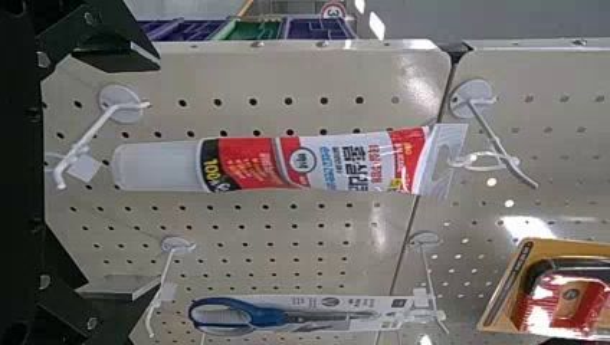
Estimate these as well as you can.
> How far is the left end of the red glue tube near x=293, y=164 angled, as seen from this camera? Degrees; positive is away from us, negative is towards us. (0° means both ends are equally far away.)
3
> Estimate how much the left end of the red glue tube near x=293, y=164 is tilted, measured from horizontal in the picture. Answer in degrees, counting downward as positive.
1
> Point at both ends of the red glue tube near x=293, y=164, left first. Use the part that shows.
x=112, y=169 and x=467, y=159
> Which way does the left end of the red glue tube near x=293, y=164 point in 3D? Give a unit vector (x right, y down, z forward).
(-1.00, 0.03, 0.01)
